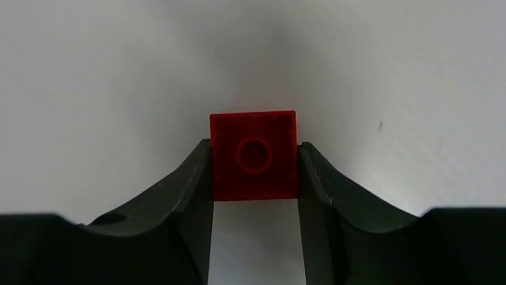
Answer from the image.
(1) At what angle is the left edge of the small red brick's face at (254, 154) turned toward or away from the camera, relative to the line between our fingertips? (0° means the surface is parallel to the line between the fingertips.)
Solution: 1° away
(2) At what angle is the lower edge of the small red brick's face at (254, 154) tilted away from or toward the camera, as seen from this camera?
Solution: 7° away
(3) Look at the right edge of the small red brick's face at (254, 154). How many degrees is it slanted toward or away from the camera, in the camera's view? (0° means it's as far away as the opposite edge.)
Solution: 2° toward
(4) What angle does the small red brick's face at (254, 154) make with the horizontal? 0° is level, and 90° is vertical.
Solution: 5°
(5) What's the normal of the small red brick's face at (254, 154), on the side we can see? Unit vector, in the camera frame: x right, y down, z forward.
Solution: (-0.03, 0.08, -1.00)
